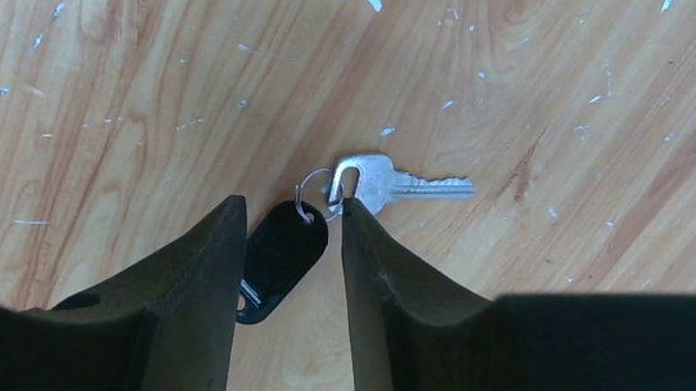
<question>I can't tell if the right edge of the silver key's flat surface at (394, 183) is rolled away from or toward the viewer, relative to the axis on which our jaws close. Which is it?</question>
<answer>Away from the viewer.</answer>
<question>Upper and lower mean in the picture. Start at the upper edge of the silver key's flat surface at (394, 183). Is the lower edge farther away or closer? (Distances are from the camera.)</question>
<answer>Farther away.</answer>
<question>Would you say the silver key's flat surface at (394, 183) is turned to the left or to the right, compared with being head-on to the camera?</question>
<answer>To the right.</answer>
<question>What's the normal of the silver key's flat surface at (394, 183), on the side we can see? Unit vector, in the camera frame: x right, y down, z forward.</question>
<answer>x=0.27, y=0.54, z=-0.80</answer>
